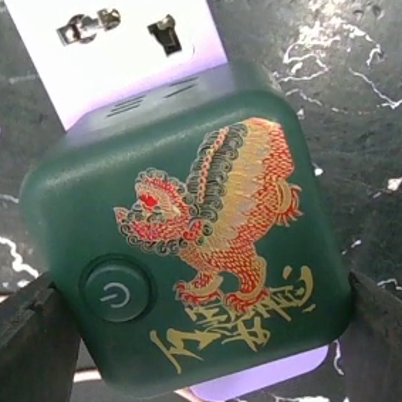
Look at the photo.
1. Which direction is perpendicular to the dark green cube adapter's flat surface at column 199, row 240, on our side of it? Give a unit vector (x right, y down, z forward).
(-0.03, 0.29, -0.96)
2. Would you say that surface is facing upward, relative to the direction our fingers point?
Yep.
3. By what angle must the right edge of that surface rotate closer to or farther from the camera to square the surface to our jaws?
0°.
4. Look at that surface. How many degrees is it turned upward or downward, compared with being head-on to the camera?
Down by 21°.
